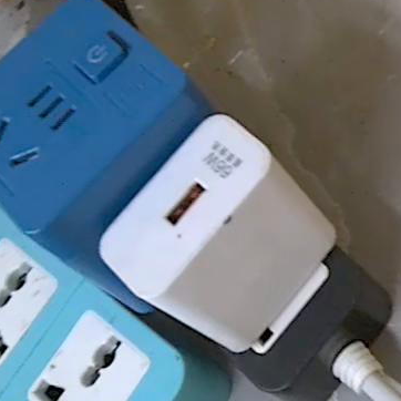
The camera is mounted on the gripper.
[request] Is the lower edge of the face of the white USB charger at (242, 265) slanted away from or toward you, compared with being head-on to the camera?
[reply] away from me
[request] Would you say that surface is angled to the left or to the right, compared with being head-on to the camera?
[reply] to the right
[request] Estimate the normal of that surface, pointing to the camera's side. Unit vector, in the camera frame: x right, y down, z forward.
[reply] (0.47, 0.50, -0.73)
